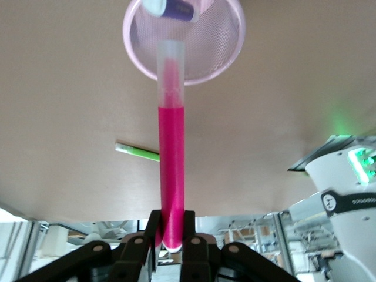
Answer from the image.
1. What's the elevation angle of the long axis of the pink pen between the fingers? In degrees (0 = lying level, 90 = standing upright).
43°
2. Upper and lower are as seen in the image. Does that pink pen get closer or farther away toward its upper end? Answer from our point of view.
closer
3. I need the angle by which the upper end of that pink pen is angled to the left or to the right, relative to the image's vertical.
left by 1°
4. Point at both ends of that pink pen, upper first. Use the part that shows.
(171, 40) and (173, 252)
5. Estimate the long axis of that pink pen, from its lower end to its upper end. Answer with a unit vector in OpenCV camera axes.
x=0.01, y=-0.96, z=-0.28
